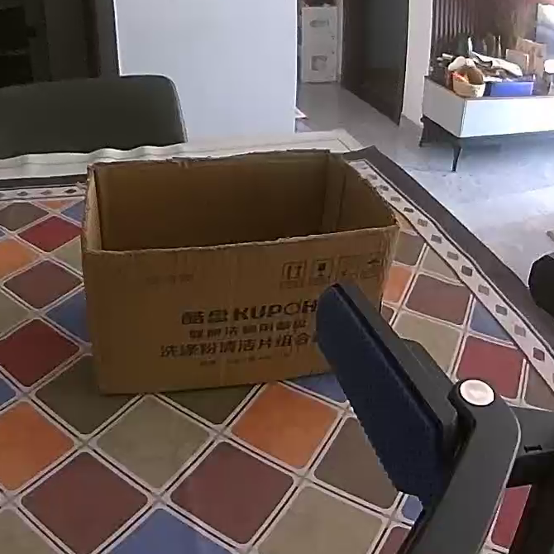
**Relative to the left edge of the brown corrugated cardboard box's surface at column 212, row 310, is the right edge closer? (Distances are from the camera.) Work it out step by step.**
Normal (right, down, forward): [0.25, 0.61, -0.75]
Result: no

